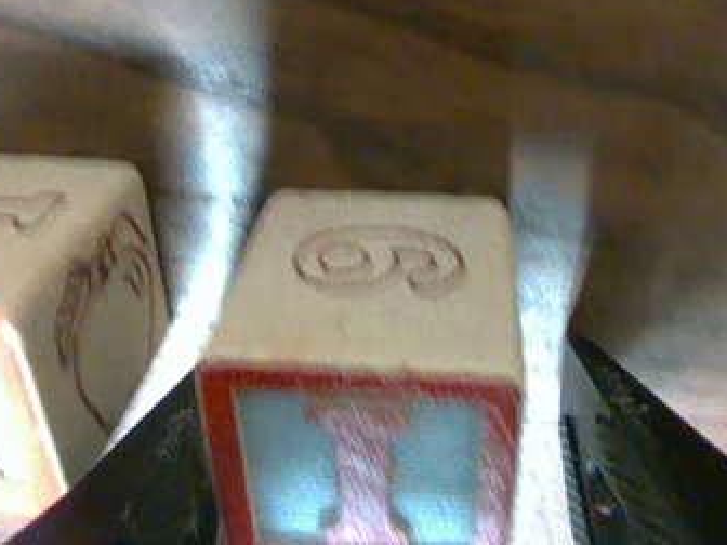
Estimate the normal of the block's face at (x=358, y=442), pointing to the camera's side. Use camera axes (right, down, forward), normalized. x=-0.10, y=0.55, z=-0.83
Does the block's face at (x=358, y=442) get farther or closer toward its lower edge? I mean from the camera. farther
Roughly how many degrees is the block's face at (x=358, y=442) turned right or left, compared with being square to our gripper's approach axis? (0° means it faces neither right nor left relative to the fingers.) 5° left
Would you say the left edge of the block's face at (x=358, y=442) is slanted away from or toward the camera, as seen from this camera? away from the camera
